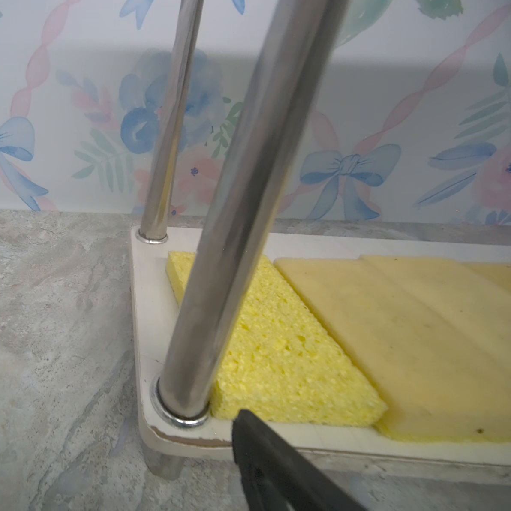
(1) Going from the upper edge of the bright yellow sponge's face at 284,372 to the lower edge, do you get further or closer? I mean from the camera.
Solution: closer
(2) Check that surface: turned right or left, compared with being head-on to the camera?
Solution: right
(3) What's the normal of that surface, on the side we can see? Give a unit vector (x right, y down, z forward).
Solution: (0.30, -0.83, -0.46)
